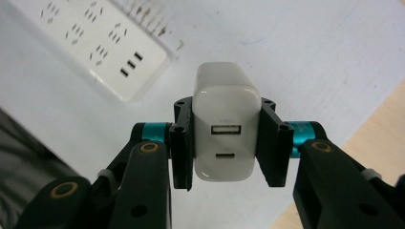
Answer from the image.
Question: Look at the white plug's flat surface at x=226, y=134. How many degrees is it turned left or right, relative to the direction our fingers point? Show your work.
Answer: Normal (right, down, forward): x=0.01, y=0.33, z=-0.94
Fingers: x=-0.01, y=-0.31, z=0.95
Result: 0 degrees

